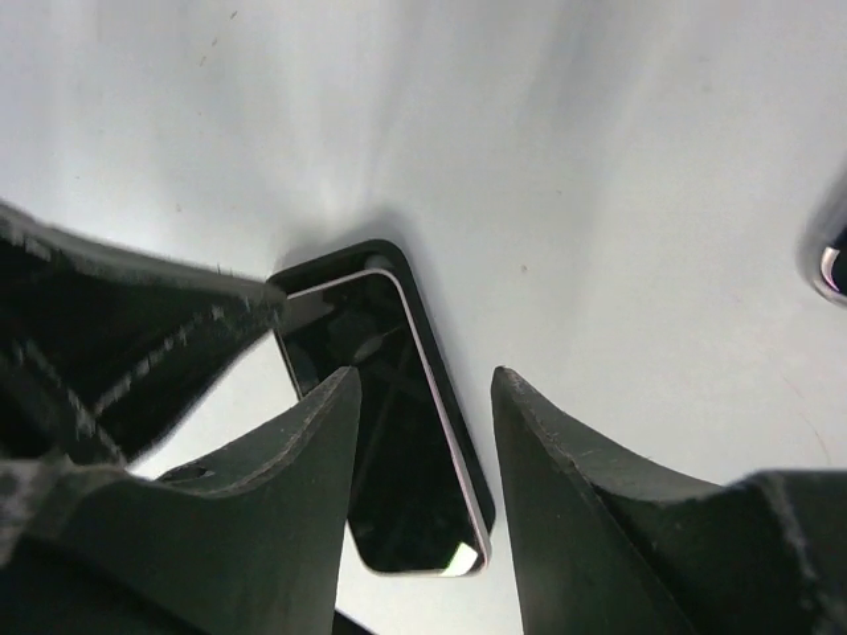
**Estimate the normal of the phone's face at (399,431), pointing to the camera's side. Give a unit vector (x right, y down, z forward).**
x=-0.37, y=0.21, z=-0.91

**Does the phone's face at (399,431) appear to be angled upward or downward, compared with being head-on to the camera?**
Downward.

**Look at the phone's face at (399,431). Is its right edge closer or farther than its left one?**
Closer.

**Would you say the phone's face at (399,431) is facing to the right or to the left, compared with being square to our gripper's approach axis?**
To the left.

